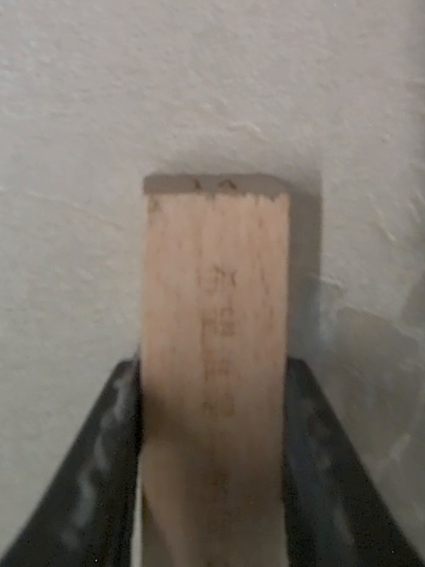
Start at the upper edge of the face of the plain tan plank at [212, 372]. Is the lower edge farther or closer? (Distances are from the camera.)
farther
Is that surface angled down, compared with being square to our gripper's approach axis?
no
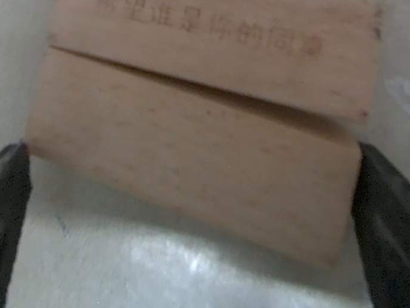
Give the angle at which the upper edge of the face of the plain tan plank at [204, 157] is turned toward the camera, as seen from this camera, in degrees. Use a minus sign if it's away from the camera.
23
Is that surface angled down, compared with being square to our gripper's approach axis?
no
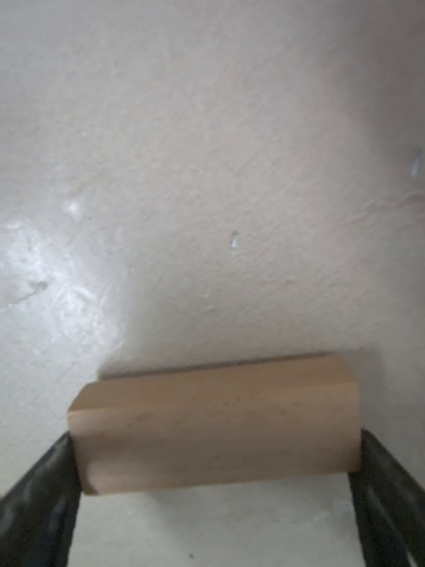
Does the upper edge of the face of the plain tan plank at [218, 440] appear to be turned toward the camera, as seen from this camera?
yes
